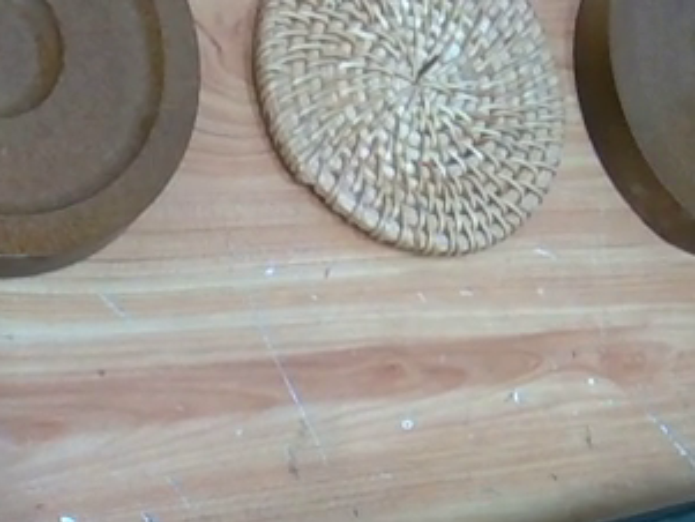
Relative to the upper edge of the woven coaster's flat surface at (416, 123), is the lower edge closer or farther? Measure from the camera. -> closer
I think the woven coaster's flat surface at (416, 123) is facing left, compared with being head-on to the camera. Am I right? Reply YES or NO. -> NO
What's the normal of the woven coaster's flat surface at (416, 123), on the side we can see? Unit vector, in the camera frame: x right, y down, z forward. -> (0.58, -0.35, -0.73)
